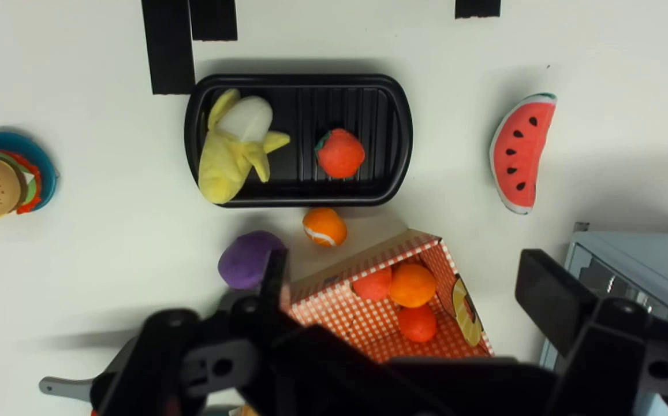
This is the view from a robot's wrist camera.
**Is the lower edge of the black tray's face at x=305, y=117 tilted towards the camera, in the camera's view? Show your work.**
Normal (right, down, forward): (0.03, 0.35, -0.94)
Result: no

